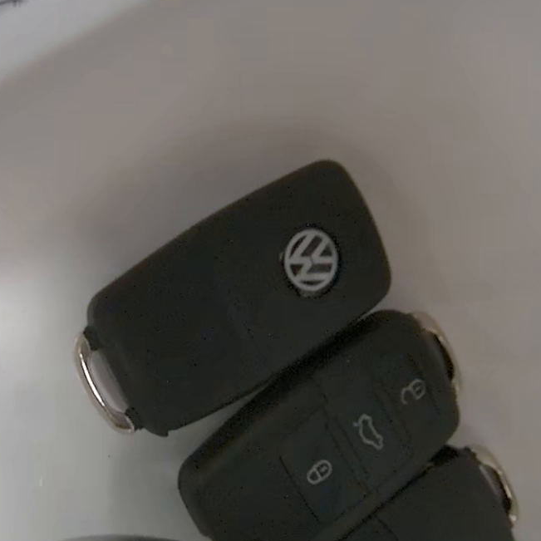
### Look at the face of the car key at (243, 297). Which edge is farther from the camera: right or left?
right

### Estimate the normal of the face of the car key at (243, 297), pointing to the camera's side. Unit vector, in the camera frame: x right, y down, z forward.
[0.39, -0.08, -0.92]

